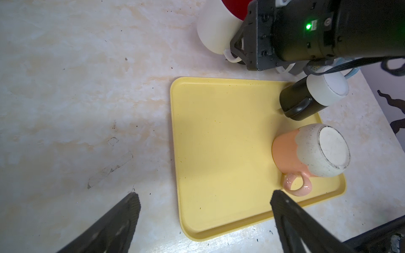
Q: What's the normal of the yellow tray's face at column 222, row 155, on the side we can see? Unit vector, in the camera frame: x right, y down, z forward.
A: x=0.27, y=-0.30, z=-0.92
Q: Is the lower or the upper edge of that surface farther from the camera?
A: upper
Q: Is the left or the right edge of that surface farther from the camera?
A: right
